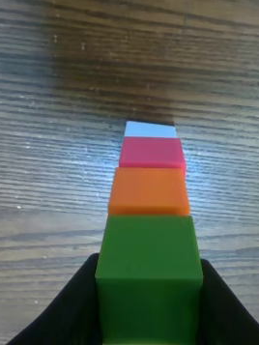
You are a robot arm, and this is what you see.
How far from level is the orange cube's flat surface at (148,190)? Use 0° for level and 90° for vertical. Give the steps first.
Normal (right, down, forward): x=-0.01, y=-0.84, z=-0.54
Up: x=-0.06, y=0.46, z=-0.89
Result: 84 degrees
